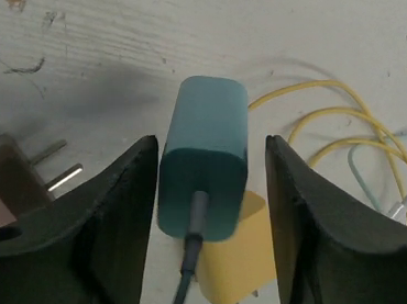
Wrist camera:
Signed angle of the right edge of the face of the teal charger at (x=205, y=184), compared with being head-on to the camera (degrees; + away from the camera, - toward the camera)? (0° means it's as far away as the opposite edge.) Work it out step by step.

Normal (right, down, forward): (-0.04, 0.47, -0.88)
Result: -3

